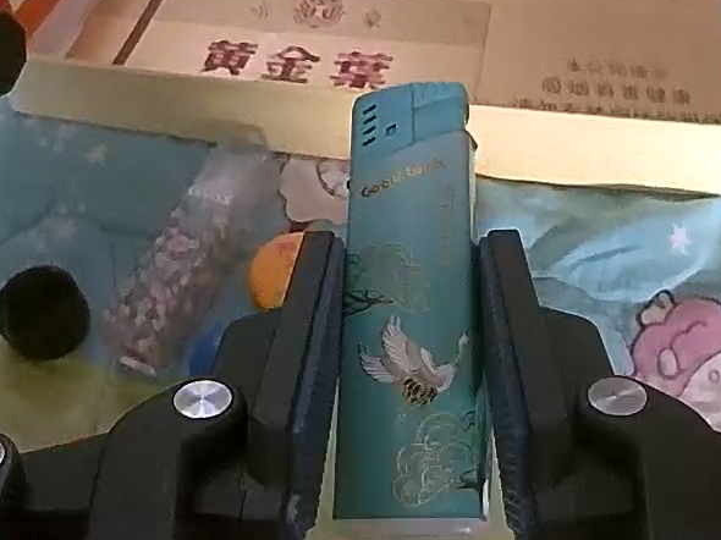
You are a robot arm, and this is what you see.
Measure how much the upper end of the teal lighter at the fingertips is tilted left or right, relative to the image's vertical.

1° left

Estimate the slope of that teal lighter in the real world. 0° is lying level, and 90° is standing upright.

6°

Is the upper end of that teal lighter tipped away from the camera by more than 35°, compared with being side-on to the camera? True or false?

false

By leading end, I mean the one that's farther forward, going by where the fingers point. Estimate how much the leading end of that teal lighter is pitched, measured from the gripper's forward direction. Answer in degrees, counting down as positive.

-32

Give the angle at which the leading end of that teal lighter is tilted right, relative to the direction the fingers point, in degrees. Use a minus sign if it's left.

-1

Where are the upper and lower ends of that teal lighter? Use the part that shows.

(406,81) and (412,521)

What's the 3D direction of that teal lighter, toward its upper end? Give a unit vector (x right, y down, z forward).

[0.03, -0.89, 0.45]

